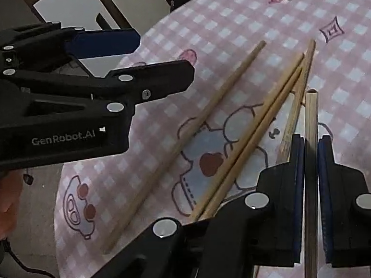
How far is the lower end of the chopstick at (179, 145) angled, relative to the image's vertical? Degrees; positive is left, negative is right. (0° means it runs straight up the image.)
38
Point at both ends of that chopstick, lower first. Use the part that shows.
(101, 251) and (265, 41)
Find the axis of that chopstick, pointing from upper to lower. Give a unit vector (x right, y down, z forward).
[-0.63, 0.78, -0.01]
